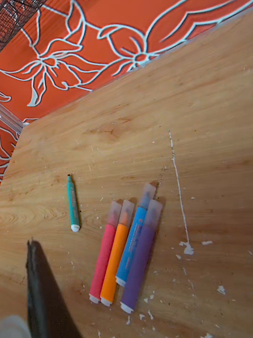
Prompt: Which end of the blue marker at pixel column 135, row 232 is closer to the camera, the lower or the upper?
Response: the lower end

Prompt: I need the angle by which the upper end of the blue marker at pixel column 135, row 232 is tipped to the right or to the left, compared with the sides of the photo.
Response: 17 deg to the right

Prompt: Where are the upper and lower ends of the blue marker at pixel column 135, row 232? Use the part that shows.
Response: column 150, row 184 and column 118, row 284

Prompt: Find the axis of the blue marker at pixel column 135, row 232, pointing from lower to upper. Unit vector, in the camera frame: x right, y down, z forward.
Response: (0.33, -0.87, 0.38)

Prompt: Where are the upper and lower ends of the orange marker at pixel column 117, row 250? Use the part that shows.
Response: column 129, row 201 and column 104, row 304

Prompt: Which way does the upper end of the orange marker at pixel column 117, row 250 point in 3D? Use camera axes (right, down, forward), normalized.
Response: (0.26, -0.87, 0.43)

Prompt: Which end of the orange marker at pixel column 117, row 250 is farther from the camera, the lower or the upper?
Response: the upper end

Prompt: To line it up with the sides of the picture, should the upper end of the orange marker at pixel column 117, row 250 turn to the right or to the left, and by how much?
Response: turn it 14 deg to the left

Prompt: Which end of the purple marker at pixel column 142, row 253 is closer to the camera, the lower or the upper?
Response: the lower end

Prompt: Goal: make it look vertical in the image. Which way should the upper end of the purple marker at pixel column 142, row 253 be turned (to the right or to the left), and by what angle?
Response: turn it 15 deg to the left

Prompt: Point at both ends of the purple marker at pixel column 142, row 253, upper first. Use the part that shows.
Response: column 156, row 200 and column 126, row 312

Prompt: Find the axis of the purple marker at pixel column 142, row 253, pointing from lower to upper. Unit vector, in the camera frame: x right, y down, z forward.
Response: (0.31, -0.87, 0.37)

